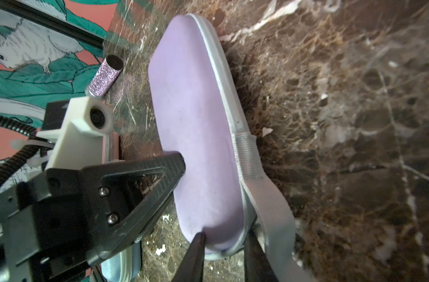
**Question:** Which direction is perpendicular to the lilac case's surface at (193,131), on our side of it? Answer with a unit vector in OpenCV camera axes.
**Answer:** (-0.72, 0.01, -0.69)

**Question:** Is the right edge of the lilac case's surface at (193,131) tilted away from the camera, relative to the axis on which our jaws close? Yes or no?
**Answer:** No

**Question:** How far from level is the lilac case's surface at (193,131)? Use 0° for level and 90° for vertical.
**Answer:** 4 degrees

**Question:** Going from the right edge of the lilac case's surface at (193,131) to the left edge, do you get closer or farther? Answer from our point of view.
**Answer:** Farther

